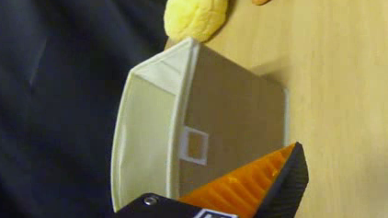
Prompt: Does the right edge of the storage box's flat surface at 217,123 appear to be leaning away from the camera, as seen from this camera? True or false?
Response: true

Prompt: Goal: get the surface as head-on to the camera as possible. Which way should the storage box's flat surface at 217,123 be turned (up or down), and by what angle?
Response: turn it down by 10°

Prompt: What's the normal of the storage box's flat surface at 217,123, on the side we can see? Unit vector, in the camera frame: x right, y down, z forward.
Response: [0.54, -0.17, -0.83]

